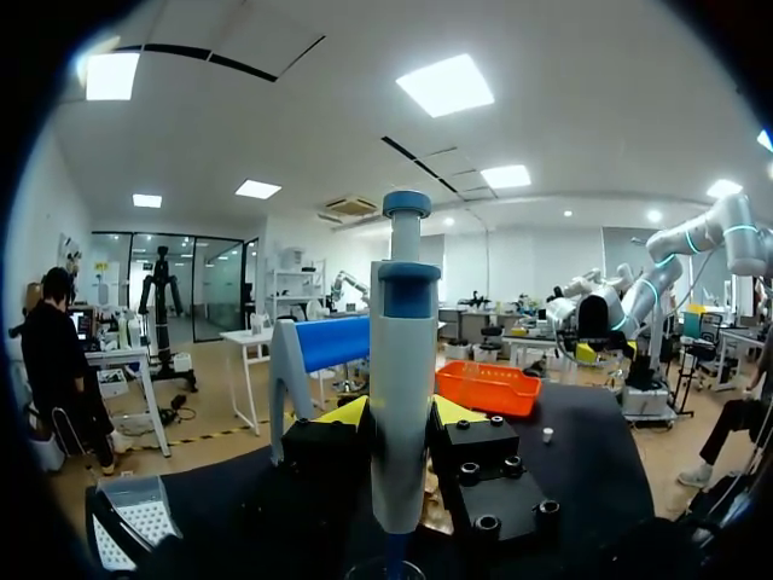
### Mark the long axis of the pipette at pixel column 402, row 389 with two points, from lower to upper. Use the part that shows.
column 393, row 579 and column 407, row 191

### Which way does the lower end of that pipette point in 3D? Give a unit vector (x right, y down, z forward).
[-0.03, 1.00, -0.08]

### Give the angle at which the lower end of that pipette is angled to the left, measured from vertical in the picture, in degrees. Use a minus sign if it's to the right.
2

